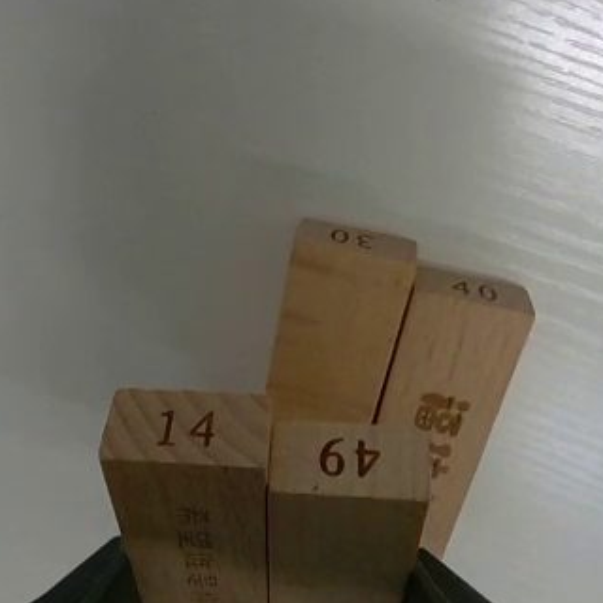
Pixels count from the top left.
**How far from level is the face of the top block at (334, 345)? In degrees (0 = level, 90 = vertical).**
2 degrees.

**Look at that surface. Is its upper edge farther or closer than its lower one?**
Closer.

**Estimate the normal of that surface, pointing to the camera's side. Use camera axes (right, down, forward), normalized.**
[-0.08, 0.39, -0.92]

